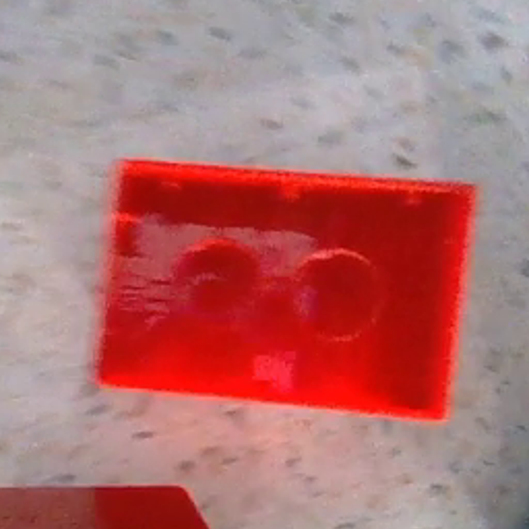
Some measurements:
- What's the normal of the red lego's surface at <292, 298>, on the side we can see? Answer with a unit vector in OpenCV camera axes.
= (0.13, -0.13, -0.98)
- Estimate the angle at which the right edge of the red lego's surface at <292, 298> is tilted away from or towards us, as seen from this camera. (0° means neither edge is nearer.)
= away by 9°
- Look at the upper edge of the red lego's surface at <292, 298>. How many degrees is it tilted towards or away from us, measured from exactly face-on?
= away by 5°
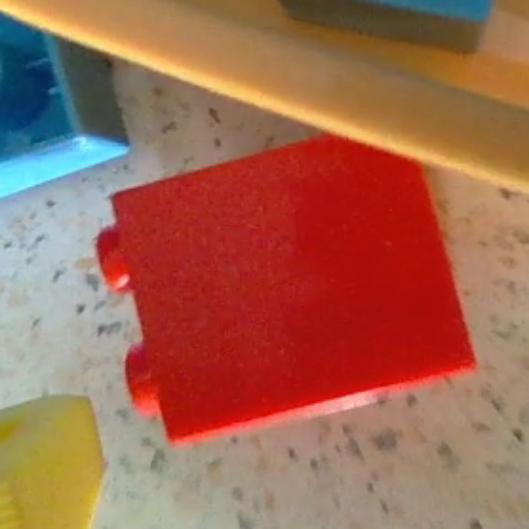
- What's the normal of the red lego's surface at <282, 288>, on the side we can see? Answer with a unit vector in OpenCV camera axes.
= (-0.14, 0.03, -0.99)
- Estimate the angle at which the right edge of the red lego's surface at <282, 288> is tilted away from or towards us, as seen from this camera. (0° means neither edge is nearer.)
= towards by 7°
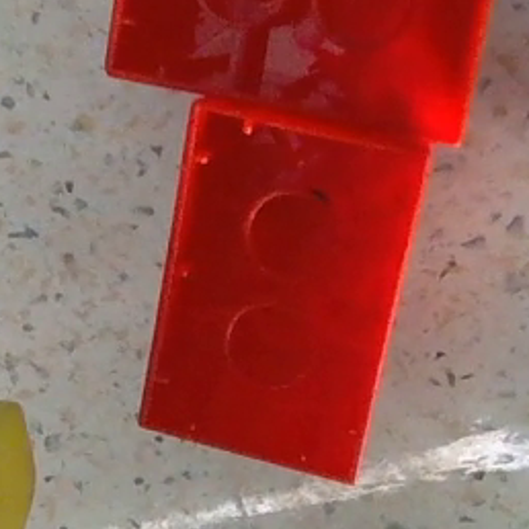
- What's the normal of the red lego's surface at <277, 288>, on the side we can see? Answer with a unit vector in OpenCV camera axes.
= (-0.21, 0.32, -0.93)
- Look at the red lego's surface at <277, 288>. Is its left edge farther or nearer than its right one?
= farther
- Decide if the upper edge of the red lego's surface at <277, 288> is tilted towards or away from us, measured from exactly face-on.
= towards
